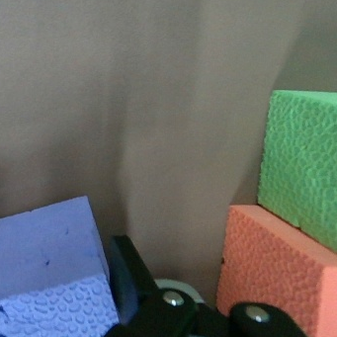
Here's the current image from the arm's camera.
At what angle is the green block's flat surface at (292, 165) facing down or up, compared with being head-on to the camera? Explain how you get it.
Normal (right, down, forward): [-0.91, -0.01, -0.41]
Result: 0°
